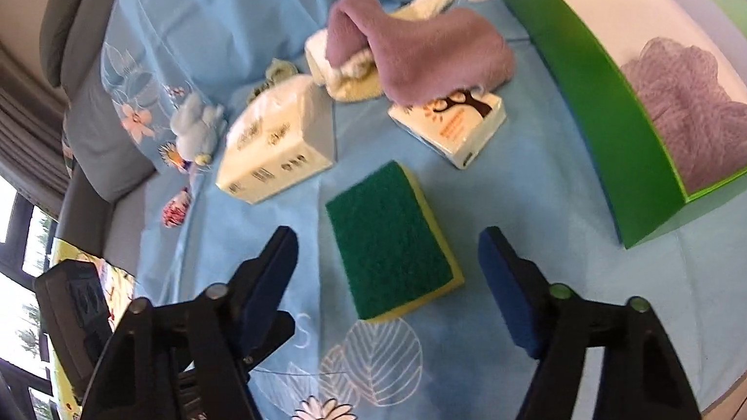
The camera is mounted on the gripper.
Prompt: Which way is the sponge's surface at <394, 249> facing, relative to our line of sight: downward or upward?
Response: Up.

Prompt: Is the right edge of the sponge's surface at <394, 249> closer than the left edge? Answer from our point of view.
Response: Yep.

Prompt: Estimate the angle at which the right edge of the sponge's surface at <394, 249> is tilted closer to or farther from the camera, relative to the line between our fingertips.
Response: Closer by 25 deg.

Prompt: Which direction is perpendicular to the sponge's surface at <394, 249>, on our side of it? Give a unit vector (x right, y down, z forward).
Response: (-0.48, -0.32, -0.82)

